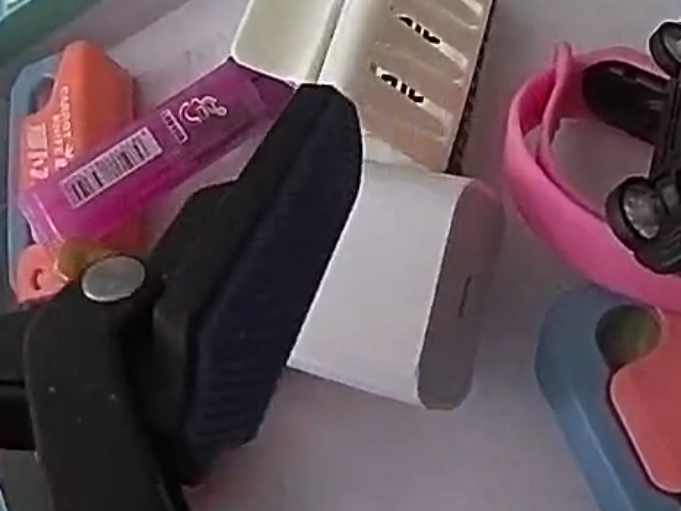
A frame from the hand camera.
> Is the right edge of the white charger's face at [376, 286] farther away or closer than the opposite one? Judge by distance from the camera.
closer
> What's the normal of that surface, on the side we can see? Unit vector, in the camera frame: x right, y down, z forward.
x=-0.46, y=-0.17, z=-0.87
